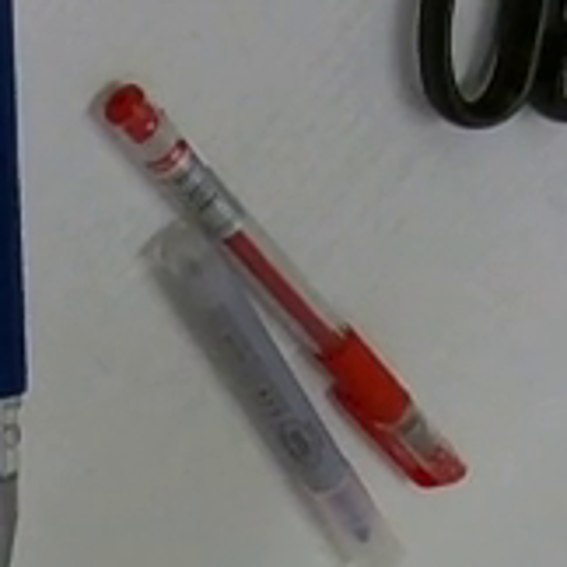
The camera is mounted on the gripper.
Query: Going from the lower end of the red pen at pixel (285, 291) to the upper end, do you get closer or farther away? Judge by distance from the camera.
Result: Closer.
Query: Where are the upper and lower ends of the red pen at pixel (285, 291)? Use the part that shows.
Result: (112, 90) and (450, 486)
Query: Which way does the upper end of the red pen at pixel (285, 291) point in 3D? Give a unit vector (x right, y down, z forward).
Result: (-0.51, -0.58, -0.64)
